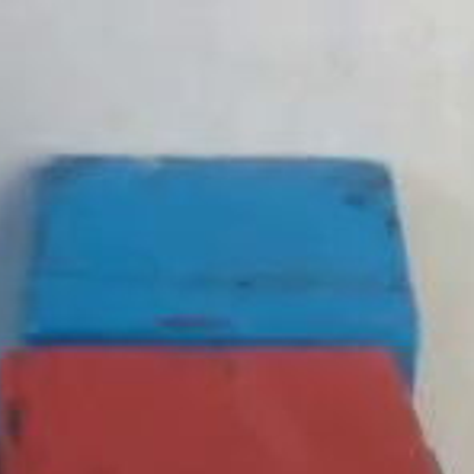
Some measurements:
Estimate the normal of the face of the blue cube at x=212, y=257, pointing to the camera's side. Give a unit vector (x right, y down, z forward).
[0.07, -0.89, -0.45]
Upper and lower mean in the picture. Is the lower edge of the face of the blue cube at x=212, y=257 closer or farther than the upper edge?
Closer.
